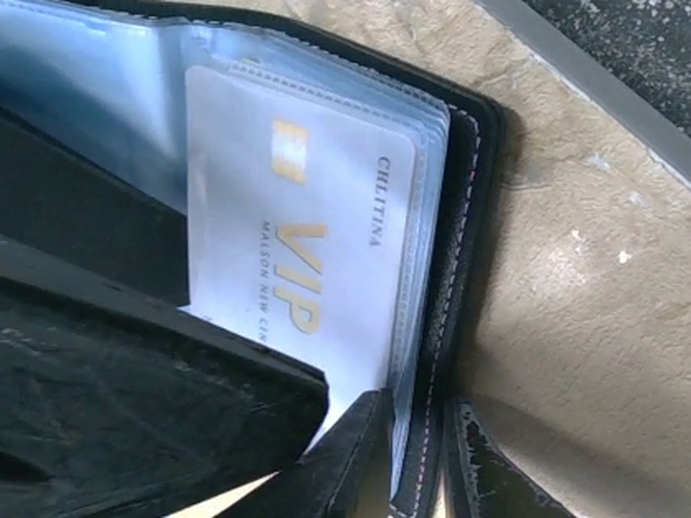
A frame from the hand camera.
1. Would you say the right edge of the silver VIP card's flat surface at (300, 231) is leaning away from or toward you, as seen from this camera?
toward
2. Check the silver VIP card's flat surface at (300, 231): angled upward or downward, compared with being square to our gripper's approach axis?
up
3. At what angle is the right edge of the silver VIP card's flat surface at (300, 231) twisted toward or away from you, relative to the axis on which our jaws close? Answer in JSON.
{"direction": "toward", "degrees": 26}
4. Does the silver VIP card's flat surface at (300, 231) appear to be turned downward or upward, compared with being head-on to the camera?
down
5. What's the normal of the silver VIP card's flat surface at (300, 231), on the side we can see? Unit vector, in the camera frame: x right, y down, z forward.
[-0.56, 0.29, -0.78]
